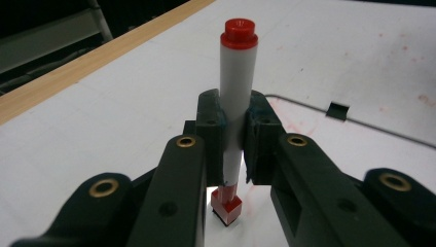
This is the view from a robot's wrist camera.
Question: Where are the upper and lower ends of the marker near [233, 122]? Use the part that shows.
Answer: [242, 18] and [225, 224]

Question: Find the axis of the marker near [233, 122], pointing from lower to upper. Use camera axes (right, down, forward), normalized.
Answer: x=0.03, y=-0.86, z=-0.52

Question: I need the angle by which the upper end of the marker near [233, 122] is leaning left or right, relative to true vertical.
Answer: Right by 6 degrees

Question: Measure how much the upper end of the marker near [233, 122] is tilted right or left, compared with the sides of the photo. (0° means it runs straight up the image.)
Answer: Right by 5 degrees

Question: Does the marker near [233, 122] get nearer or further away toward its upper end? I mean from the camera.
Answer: Nearer

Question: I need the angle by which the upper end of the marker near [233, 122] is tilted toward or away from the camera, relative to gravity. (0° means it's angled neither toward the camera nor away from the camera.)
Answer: Away by 15 degrees

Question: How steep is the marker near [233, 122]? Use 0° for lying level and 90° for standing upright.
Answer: 74 degrees

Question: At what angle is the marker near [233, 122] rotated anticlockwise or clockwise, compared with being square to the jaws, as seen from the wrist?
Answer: Clockwise by 2 degrees

